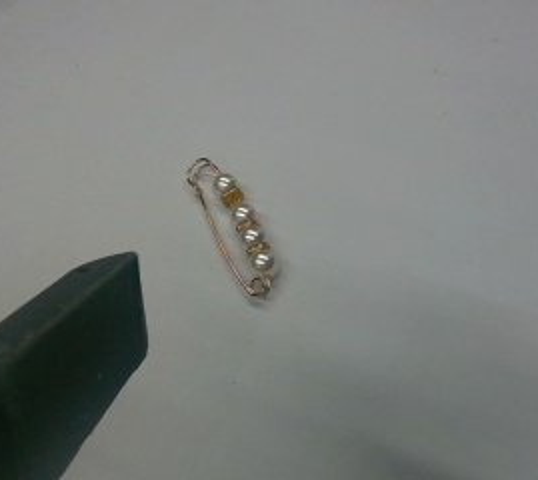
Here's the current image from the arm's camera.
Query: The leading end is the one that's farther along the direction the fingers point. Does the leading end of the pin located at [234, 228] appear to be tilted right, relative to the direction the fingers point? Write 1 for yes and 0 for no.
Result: 0
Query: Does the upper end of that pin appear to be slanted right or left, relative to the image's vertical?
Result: Left.
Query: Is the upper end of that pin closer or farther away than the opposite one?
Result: Farther away.
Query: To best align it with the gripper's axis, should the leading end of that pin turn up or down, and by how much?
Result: Turn it 35 degrees down.
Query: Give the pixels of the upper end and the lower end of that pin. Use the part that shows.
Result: [200, 159] and [266, 295]
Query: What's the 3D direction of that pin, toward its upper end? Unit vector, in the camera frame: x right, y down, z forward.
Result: [-0.38, -0.72, 0.58]
